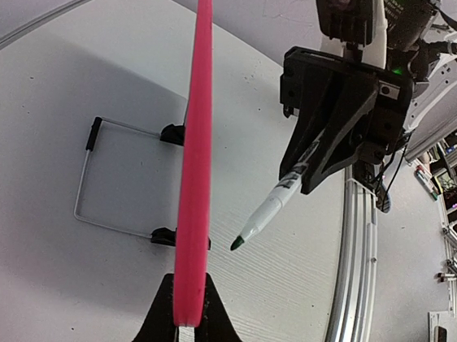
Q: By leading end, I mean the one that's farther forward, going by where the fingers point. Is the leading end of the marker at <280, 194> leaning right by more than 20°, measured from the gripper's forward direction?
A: yep
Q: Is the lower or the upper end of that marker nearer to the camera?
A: lower
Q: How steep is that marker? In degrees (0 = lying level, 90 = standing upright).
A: 10°
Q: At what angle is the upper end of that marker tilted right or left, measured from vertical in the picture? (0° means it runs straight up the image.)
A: 37° right
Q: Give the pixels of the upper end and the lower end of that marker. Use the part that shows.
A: <323, 133> and <233, 252>
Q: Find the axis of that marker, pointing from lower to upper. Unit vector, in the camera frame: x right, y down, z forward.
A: x=0.60, y=-0.61, z=0.51
